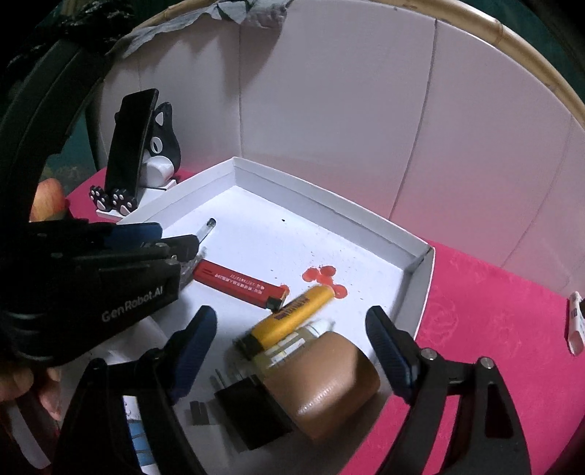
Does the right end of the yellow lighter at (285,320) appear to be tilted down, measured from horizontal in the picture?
No.
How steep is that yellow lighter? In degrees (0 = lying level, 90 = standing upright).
3 deg.
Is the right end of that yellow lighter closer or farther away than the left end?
Farther away.
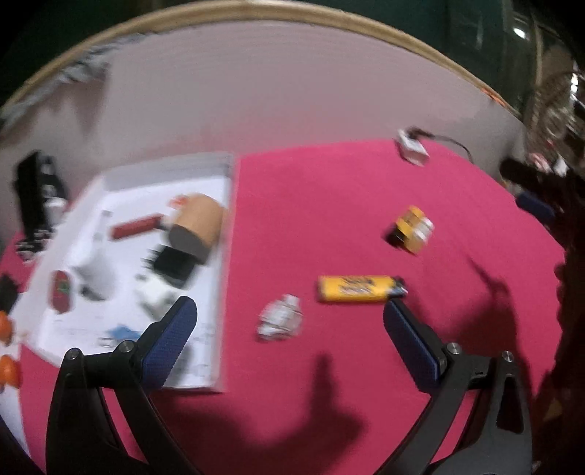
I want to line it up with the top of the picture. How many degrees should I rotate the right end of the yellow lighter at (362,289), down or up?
Turn it down by 1 deg.
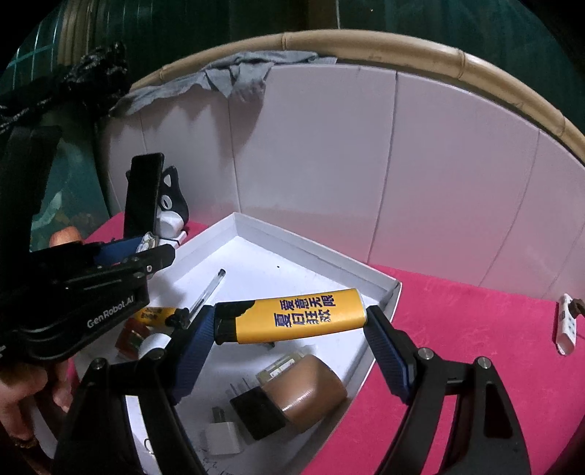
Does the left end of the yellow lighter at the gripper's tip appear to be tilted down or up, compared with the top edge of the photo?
Down.
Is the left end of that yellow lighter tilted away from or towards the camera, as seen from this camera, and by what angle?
Towards by 5 deg.
